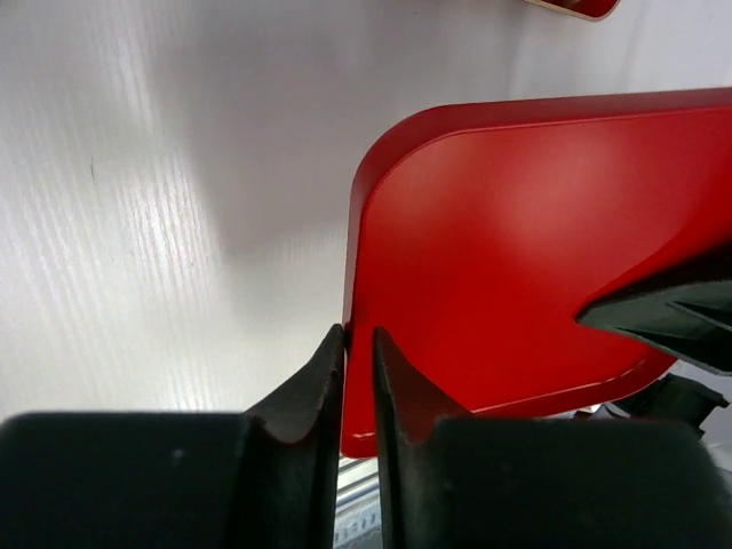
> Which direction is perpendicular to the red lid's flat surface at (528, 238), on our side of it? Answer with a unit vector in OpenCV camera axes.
(0.25, 0.68, -0.69)
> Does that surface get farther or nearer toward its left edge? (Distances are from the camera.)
Nearer
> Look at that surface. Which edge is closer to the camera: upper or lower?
The upper edge
